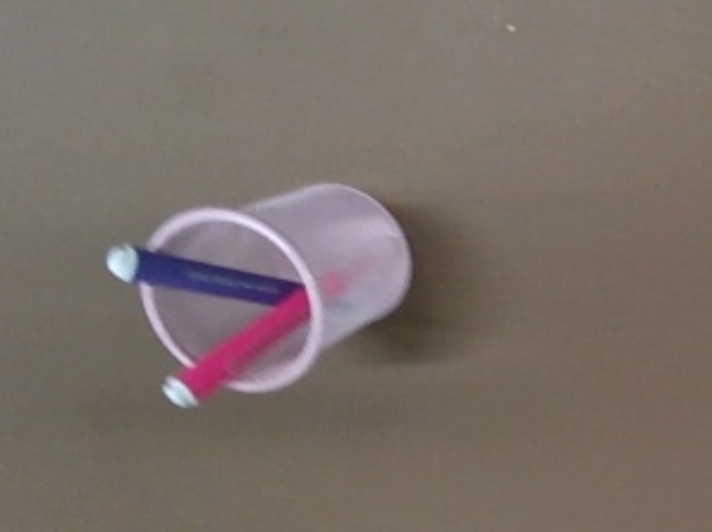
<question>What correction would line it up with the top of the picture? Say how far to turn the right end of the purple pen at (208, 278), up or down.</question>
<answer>Turn it 10° up</answer>
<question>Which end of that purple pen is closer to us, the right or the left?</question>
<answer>The left end</answer>
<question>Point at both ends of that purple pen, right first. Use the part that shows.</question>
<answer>(300, 295) and (107, 260)</answer>
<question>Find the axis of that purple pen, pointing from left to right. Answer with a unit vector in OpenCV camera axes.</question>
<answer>x=0.77, y=0.18, z=0.61</answer>
